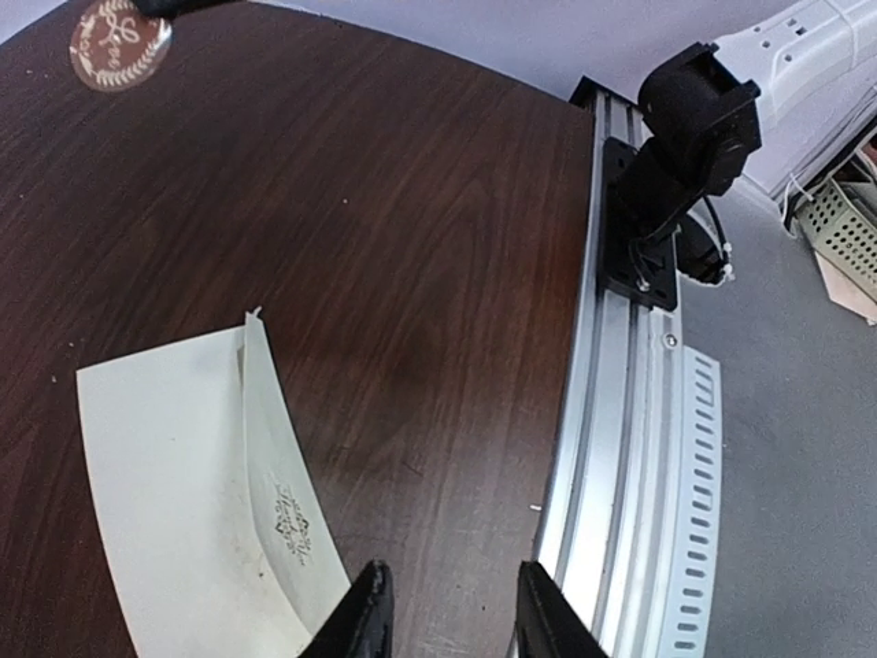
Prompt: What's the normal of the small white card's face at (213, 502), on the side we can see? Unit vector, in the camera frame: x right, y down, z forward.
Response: [0.25, -0.48, -0.84]

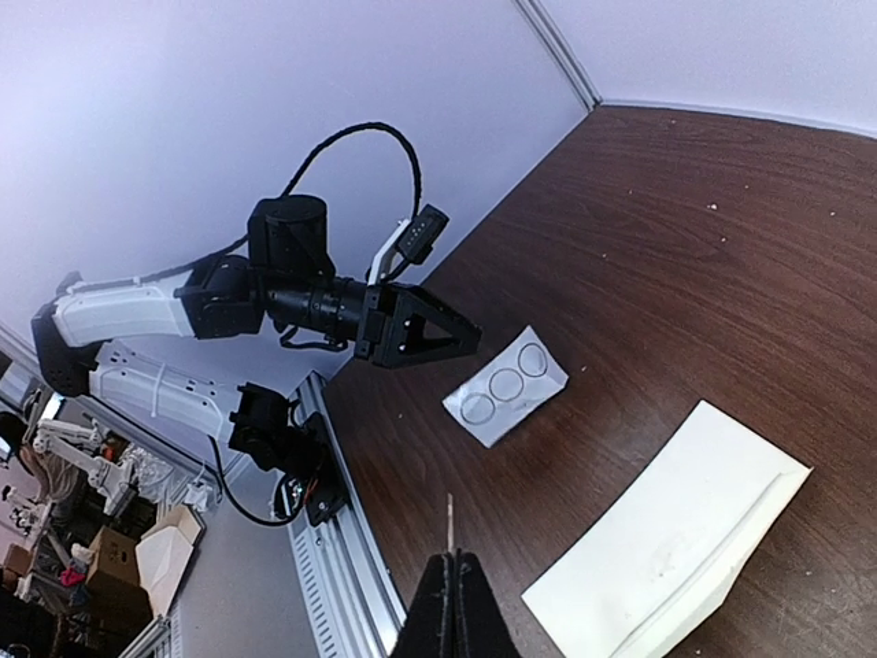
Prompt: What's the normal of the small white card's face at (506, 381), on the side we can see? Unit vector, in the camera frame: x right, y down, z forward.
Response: [0.11, 0.15, -0.98]

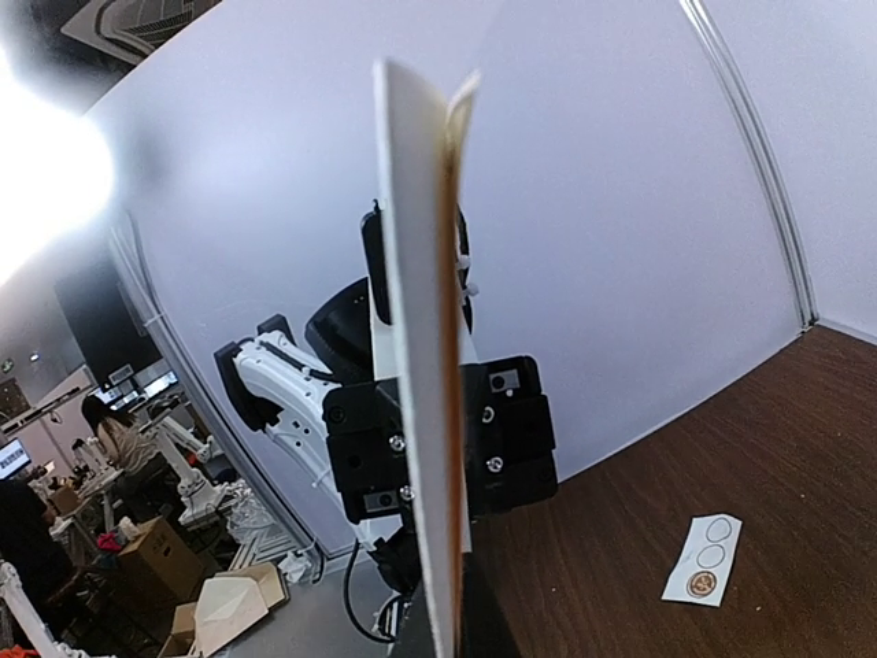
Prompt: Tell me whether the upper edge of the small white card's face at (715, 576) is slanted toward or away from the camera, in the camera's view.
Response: Away

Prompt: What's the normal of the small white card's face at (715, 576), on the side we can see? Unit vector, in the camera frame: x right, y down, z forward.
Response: [-0.49, -0.85, -0.20]

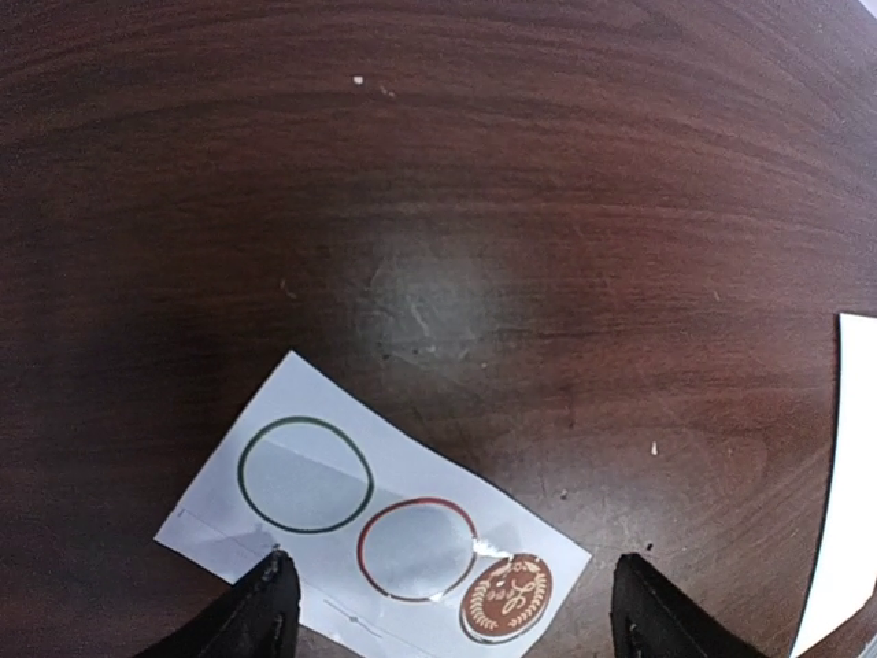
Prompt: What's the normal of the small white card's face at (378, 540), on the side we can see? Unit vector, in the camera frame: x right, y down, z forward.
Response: [0.29, -0.03, -0.96]

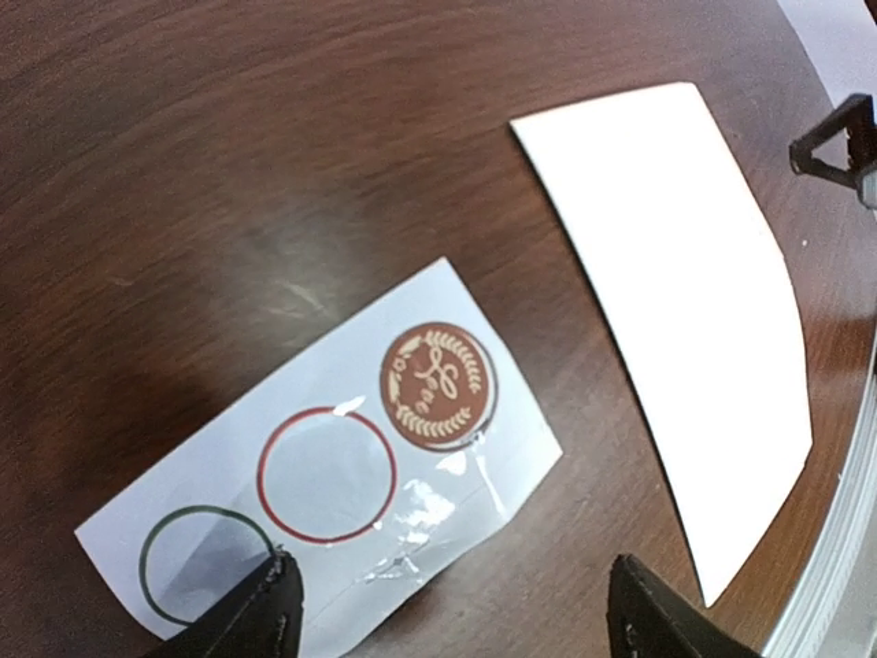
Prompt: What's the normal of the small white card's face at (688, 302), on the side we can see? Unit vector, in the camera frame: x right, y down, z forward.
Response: [0.43, -0.12, -0.90]

